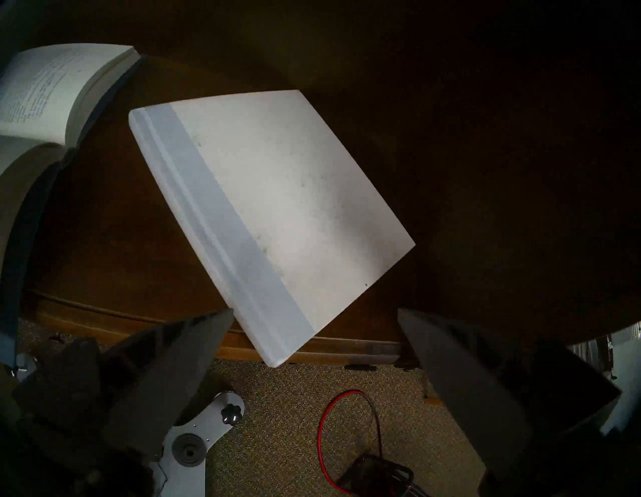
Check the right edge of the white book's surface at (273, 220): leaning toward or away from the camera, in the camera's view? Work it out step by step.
Normal (right, down, forward): [0.45, -0.37, -0.81]
Result: Away.
